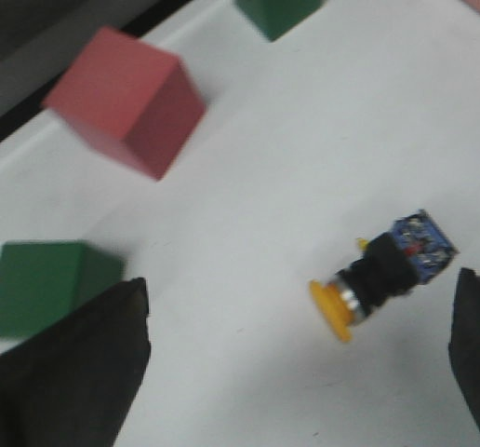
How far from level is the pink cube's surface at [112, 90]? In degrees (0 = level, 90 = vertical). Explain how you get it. Normal (right, down, forward): x=-0.21, y=-0.29, z=-0.93
Up: x=-0.23, y=-0.30, z=-0.93
Result: 1°.
